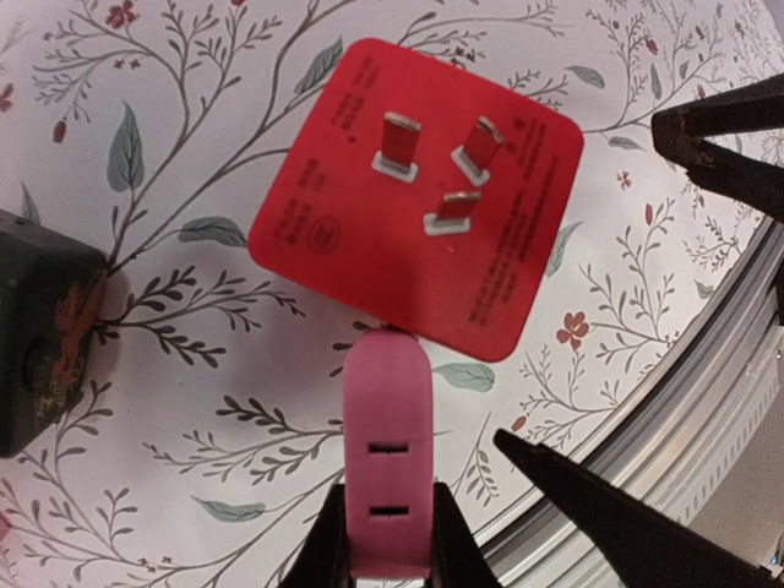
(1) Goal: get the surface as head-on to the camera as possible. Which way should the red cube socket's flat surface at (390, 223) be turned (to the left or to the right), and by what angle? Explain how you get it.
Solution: Normal (right, down, forward): (0.06, -0.02, -1.00)
Result: Turn it 3 degrees left
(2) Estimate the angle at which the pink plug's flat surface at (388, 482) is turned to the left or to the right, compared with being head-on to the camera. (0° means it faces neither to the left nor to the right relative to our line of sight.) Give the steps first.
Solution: Normal (right, down, forward): (0.03, -0.11, -0.99)
Result: 1 degree right
